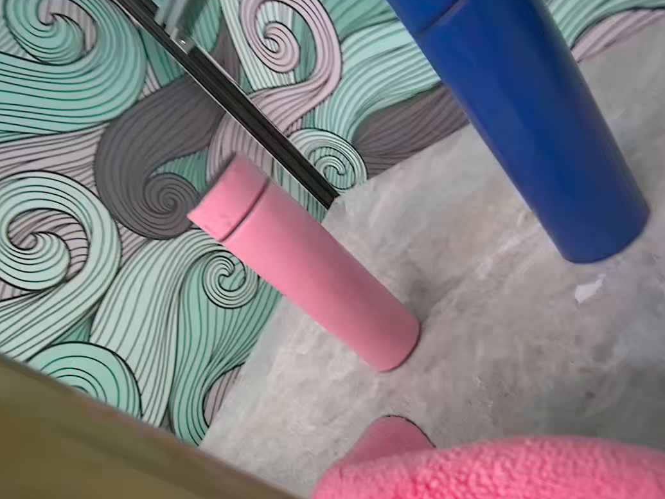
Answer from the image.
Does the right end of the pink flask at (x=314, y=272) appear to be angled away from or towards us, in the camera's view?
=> away from us
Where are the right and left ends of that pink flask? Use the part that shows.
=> (x=408, y=355) and (x=212, y=182)
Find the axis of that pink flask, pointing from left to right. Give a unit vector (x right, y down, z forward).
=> [0.71, 0.62, 0.34]
